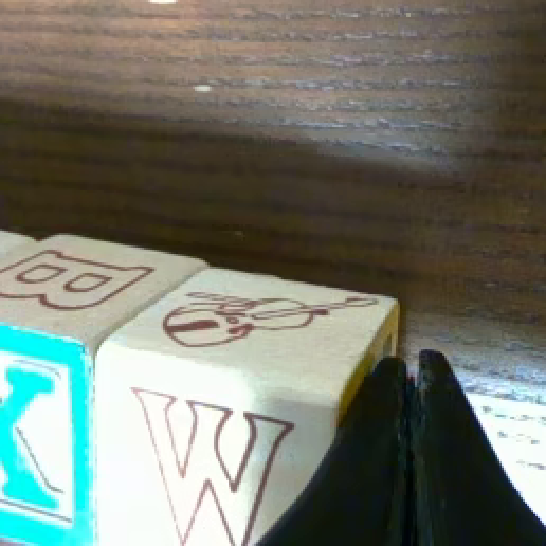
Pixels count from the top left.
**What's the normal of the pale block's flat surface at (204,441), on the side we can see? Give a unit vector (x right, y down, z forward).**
x=-0.38, y=0.29, z=-0.88

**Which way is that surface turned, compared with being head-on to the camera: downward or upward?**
Down

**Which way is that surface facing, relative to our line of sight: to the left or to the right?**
Left

